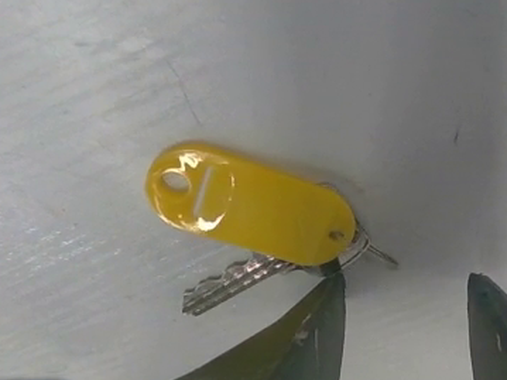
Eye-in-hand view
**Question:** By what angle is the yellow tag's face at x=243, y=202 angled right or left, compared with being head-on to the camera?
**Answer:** Left by 4 degrees

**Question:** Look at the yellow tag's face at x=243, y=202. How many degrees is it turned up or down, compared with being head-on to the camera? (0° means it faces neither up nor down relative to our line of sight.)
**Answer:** Down by 21 degrees

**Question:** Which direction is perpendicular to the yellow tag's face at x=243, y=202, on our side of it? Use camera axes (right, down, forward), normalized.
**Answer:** (-0.06, 0.34, -0.94)

